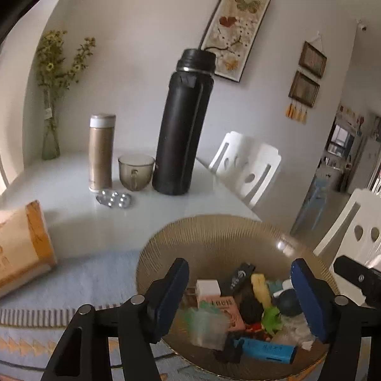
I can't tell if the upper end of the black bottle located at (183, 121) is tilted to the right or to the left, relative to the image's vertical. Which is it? Right
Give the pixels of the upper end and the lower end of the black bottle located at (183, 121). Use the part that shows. (203, 50) and (169, 194)
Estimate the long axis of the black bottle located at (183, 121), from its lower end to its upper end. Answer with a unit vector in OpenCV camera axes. (0.17, -0.90, -0.40)
